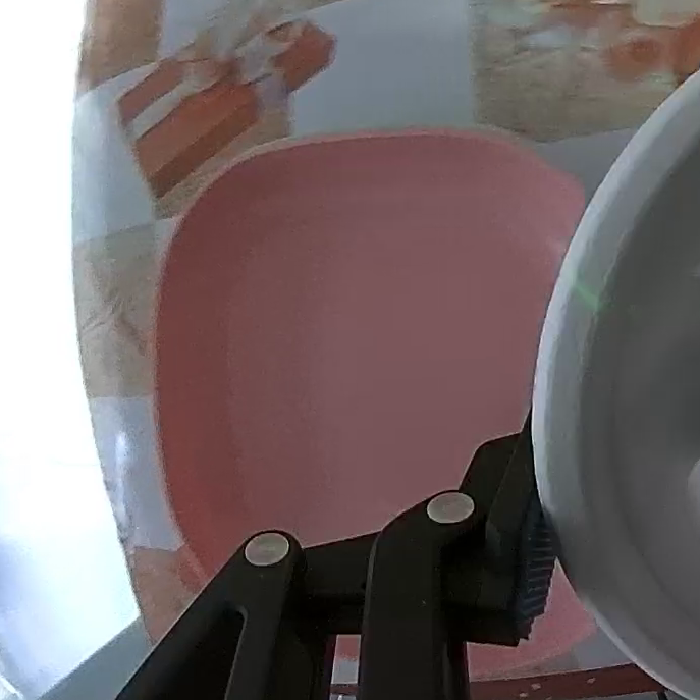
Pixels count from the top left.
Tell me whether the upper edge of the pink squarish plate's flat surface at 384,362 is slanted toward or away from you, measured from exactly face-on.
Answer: toward me
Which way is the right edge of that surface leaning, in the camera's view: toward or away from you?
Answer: toward me
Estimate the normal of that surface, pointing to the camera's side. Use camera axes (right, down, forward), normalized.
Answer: x=-0.42, y=0.14, z=-0.89
